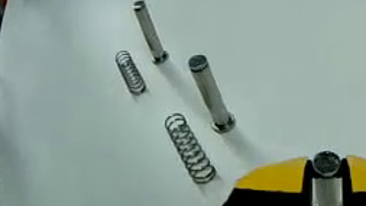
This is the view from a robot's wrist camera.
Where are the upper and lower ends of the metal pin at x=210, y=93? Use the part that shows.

x=194, y=55 and x=228, y=131

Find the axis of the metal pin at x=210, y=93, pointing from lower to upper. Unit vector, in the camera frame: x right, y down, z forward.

x=-0.34, y=-0.62, z=-0.70

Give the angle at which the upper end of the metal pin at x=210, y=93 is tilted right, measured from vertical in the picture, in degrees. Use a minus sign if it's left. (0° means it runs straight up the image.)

-24

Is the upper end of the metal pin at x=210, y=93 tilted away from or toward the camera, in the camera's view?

Toward the camera

